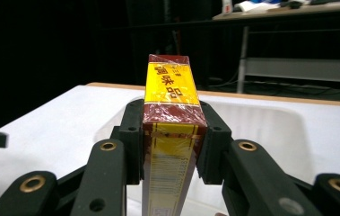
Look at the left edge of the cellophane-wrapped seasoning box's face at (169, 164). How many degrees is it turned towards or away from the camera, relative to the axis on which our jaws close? away from the camera by 2 deg
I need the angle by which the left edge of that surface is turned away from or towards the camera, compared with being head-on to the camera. towards the camera by 4 deg
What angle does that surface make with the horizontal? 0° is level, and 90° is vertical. 83 deg
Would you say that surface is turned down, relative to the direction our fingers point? yes
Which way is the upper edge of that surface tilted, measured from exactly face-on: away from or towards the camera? towards the camera
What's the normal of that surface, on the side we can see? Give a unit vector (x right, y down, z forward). x=0.05, y=0.57, z=-0.82
